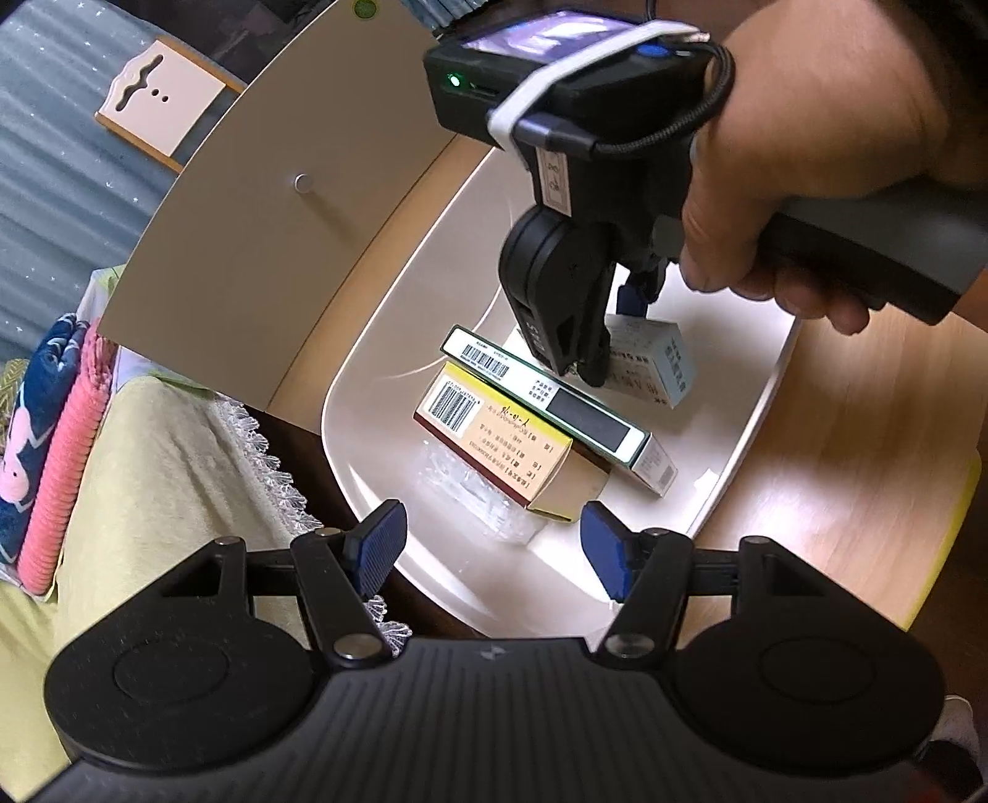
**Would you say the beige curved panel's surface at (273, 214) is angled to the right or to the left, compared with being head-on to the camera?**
to the right

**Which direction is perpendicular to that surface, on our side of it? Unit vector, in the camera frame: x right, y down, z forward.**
[0.62, 0.41, -0.67]

